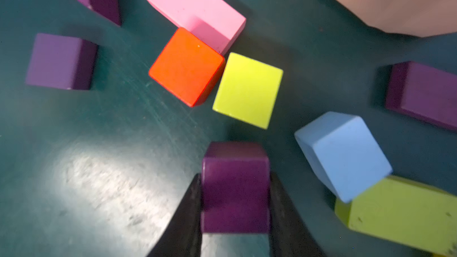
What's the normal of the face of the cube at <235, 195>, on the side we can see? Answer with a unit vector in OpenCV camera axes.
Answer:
x=0.01, y=0.12, z=-0.99
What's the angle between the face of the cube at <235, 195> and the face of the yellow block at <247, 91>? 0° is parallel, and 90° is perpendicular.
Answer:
2 deg
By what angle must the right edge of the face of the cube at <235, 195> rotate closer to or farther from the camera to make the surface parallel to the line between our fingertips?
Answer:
Turn it closer to the camera by 1 deg
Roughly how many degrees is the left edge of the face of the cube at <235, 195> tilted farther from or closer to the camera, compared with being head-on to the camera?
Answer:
Closer to the camera by 3 deg
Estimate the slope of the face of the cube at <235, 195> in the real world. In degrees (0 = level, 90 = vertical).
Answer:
1 deg
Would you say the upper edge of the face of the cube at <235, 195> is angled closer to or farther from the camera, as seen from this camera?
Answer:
Closer to the camera
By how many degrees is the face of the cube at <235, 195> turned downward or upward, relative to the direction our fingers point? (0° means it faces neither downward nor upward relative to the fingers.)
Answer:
Upward by 34 deg
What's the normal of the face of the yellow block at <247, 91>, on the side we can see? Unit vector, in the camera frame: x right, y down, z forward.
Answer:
x=-0.02, y=0.15, z=-0.99
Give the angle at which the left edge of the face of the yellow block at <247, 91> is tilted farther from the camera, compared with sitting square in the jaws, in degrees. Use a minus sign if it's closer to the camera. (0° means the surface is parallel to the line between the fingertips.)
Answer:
0
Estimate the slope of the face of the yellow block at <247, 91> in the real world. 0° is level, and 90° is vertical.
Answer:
1 deg
